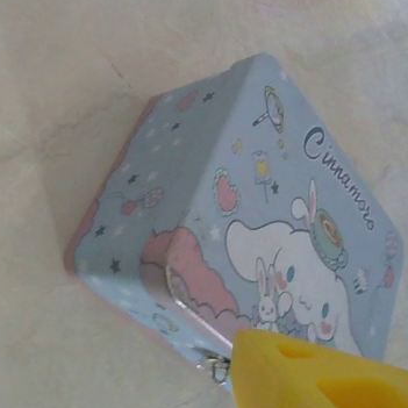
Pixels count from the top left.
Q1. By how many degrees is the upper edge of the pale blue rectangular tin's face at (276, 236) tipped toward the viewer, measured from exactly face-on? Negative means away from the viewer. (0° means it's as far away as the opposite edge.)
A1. -1

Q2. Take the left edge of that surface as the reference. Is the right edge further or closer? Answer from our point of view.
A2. further

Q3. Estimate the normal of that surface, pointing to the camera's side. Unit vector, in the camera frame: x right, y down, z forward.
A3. (0.74, -0.05, -0.67)

